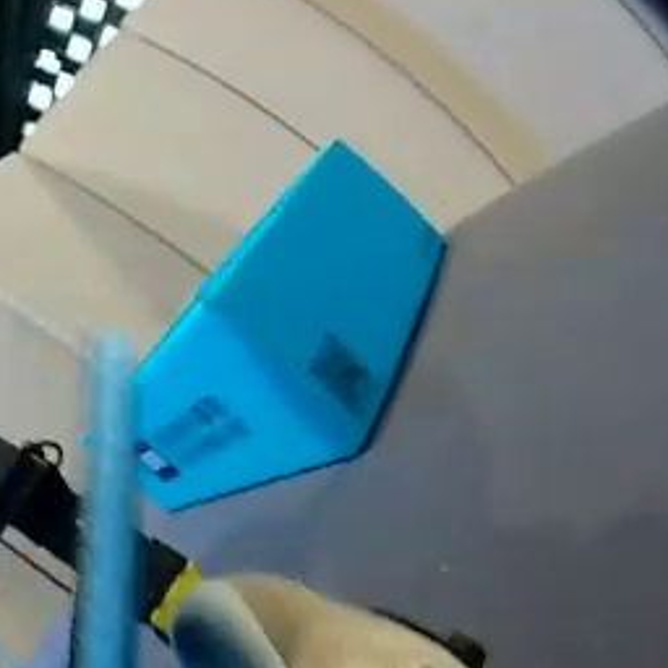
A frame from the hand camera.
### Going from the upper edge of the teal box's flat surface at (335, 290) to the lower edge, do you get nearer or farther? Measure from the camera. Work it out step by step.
Normal (right, down, forward): [0.63, -0.38, -0.68]
Result: Nearer

